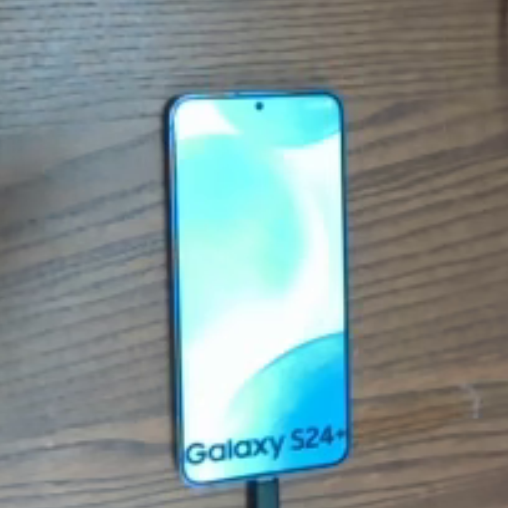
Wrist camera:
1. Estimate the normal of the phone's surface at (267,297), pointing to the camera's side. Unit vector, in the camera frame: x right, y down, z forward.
x=0.36, y=0.18, z=-0.91
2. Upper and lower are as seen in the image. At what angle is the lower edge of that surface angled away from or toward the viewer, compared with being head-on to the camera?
14 deg away.
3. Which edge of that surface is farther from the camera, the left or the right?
Right.
